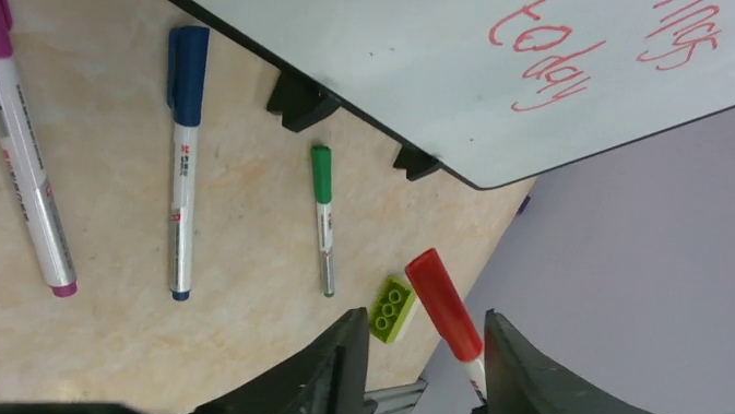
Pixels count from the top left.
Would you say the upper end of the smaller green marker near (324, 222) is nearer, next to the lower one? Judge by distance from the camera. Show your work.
Ends: upper (320, 145); lower (329, 296)
Axis, lower to upper (right, down, forward): x=0.02, y=-0.77, z=-0.64
Result: Yes.
